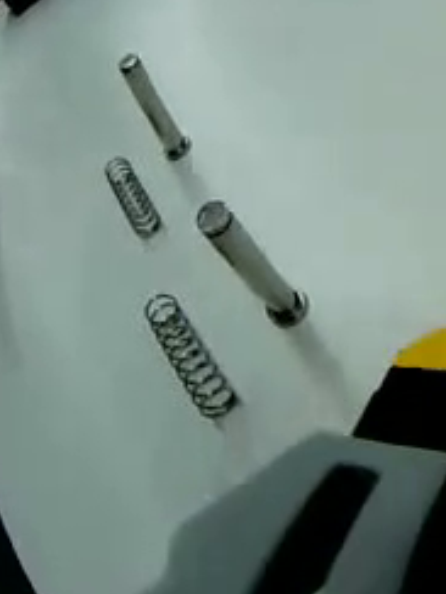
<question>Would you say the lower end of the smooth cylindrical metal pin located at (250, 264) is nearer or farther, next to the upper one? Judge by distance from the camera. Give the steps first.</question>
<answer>Ends: lower (300, 320); upper (203, 204)
Axis, upper to lower (right, down, forward): (0.47, 0.44, 0.76)
Result: farther</answer>
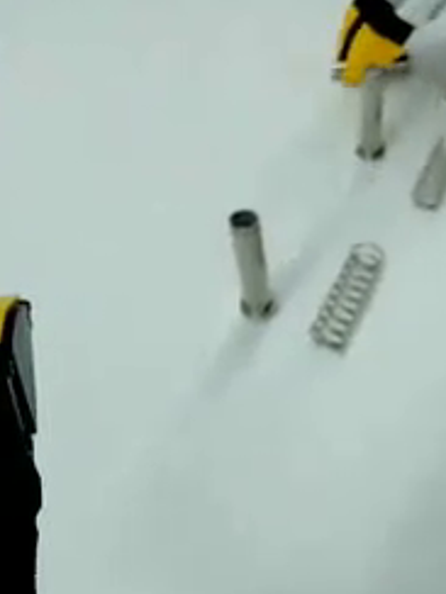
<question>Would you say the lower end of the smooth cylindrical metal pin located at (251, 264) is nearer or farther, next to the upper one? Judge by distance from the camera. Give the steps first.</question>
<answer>Ends: lower (260, 317); upper (242, 210)
Axis, upper to lower (right, down, forward): (0.14, 0.59, 0.80)
Result: farther</answer>
